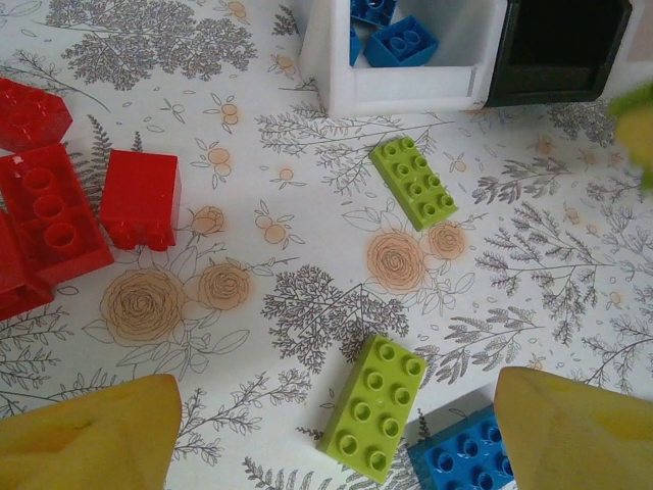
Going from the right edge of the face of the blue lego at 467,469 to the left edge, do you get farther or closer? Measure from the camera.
closer

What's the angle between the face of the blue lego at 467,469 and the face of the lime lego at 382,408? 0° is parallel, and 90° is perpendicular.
2 degrees

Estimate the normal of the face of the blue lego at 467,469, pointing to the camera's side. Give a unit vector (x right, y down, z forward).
(0.24, -0.41, -0.88)

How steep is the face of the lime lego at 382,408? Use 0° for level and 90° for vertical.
1 degree

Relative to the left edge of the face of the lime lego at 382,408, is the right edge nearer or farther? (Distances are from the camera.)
farther

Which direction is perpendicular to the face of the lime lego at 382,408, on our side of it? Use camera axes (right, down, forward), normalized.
(0.23, -0.38, -0.90)

